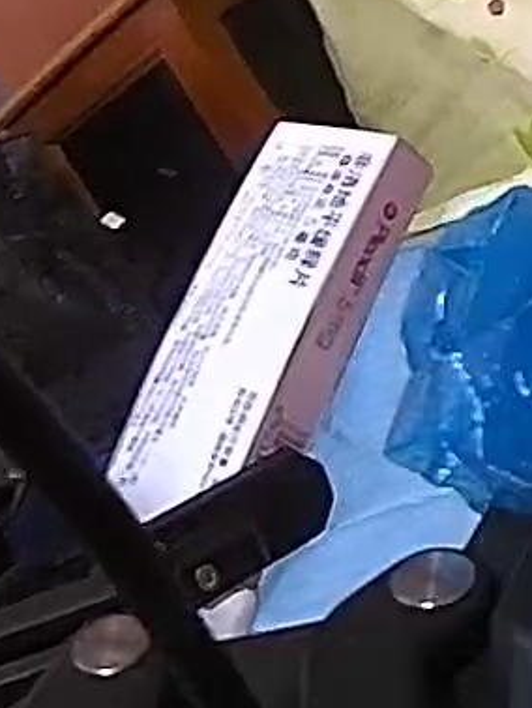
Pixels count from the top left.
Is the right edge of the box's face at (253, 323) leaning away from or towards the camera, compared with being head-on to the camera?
towards

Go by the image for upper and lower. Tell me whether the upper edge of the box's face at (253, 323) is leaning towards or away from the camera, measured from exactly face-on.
away

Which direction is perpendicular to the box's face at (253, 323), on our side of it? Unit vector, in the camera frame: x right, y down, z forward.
[-0.60, -0.42, -0.68]

